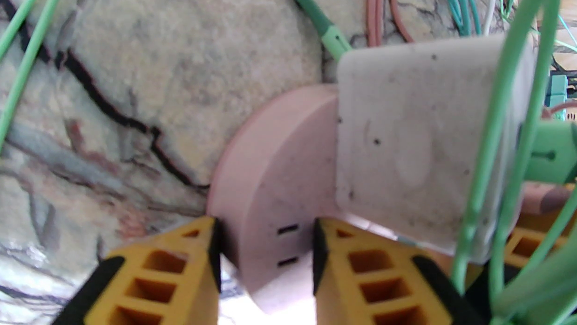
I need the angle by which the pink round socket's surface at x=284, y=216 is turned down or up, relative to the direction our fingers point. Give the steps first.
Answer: Normal (right, down, forward): [0.53, 0.20, -0.82]
Fingers: [-0.09, -0.68, 0.73]
Result: Up by 29°
